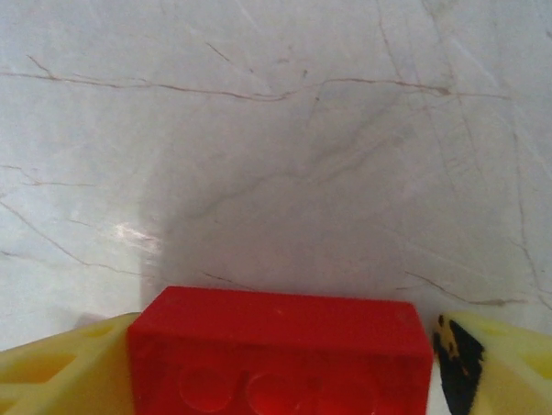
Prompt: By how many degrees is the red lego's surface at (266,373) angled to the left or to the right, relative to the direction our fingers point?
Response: 7 degrees to the left.

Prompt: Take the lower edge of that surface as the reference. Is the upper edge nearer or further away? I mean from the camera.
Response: Nearer.

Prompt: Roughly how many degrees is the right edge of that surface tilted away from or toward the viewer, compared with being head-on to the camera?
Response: 13 degrees toward the viewer.

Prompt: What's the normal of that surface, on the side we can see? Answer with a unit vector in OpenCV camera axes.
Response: (-0.17, 0.18, -0.97)

